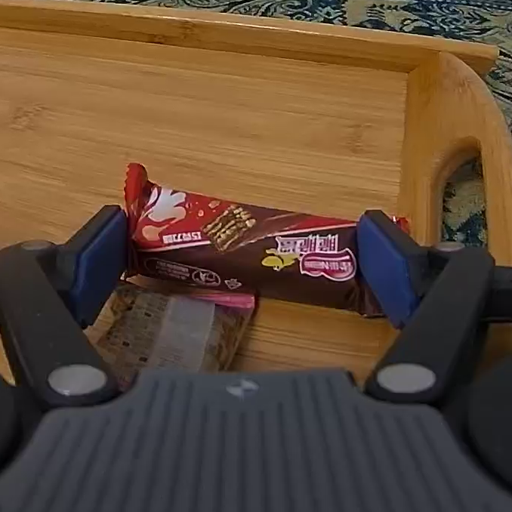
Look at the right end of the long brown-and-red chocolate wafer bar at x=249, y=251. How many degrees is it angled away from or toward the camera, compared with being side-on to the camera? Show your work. Ends: right x=387, y=277; left x=113, y=217
Axis, left to right (right, down, forward): [0.98, 0.22, -0.01]
Result: Toward by 1 deg.
